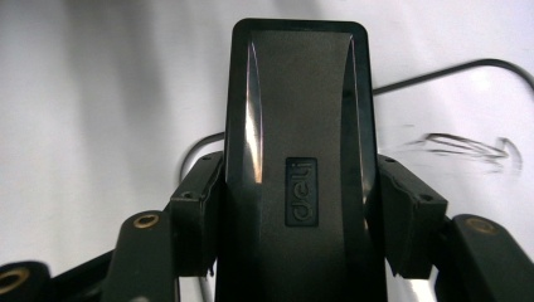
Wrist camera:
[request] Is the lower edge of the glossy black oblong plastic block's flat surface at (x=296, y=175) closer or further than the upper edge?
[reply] Closer
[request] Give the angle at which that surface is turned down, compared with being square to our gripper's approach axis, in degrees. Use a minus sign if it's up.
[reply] -31
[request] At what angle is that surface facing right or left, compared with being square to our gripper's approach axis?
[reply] Left by 2 degrees
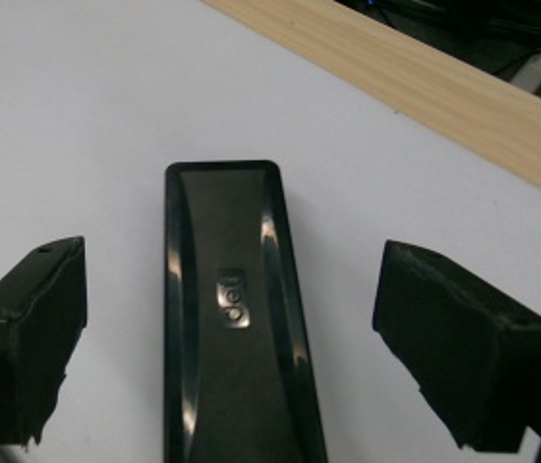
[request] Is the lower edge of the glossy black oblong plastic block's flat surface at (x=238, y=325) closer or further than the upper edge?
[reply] Closer
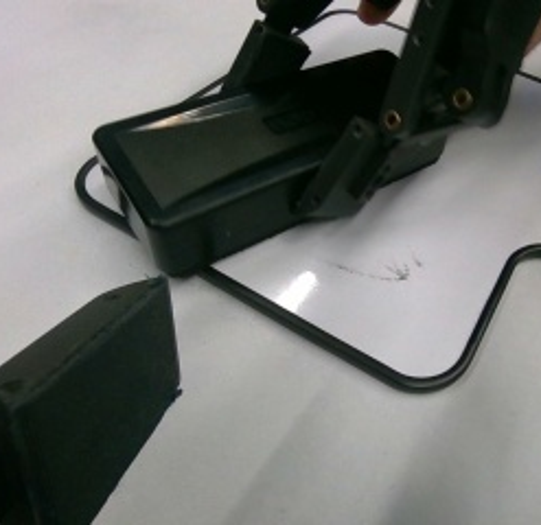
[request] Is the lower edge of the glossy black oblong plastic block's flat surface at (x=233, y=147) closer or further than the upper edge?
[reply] Closer
